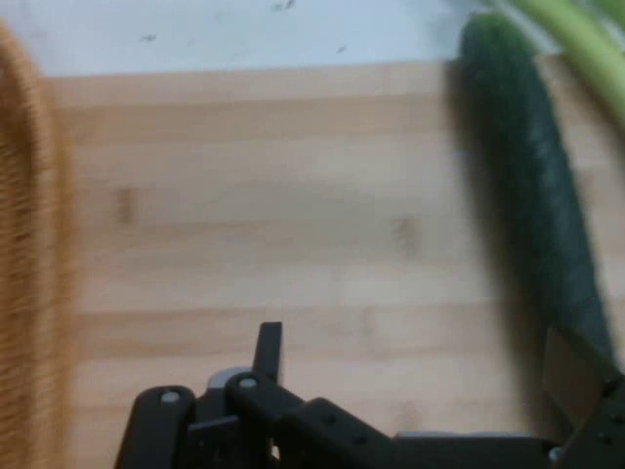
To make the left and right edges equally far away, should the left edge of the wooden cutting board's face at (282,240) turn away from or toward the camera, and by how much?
turn it toward the camera by 6°
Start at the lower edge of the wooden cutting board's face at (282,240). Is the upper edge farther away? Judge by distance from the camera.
yes
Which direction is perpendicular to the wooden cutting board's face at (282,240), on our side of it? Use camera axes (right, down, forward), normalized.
[-0.04, -0.22, -0.97]
